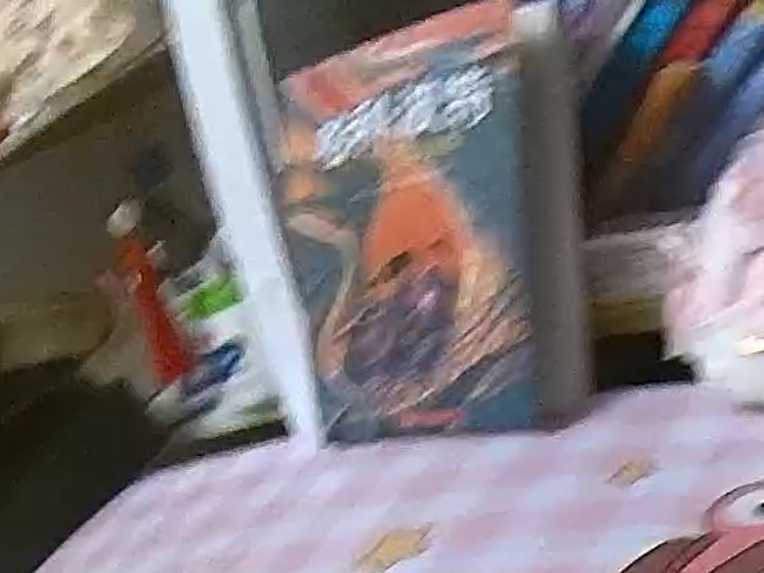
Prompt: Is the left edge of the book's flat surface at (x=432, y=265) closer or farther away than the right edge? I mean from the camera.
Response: Farther away.

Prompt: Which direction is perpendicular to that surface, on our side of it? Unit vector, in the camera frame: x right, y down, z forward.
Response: (-0.70, 0.13, -0.71)

